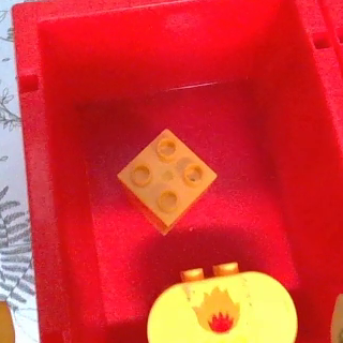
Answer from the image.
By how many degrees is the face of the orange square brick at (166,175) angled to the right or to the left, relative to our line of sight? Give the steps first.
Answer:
Normal (right, down, forward): (0.04, -0.24, -0.97)
Result: 2° right.
